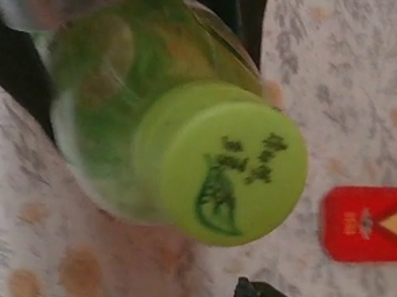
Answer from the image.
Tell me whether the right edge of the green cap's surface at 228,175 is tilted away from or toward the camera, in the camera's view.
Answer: Away from the camera
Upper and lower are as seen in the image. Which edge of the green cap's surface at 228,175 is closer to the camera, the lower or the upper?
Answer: The upper edge
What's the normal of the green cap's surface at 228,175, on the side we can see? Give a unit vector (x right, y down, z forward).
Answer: (0.34, 0.29, -0.90)
